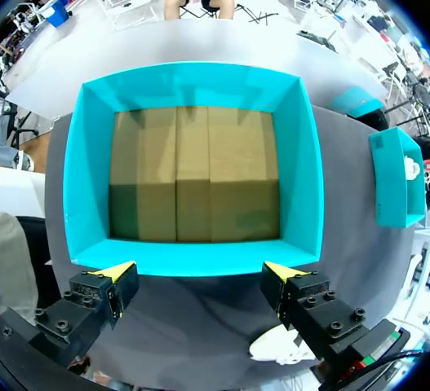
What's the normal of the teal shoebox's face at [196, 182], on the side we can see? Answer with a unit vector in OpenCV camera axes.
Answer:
(0.09, -0.02, -1.00)
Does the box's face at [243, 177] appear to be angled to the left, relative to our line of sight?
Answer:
no
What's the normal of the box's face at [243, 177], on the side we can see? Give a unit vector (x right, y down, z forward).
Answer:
(0.09, -0.02, -1.00)
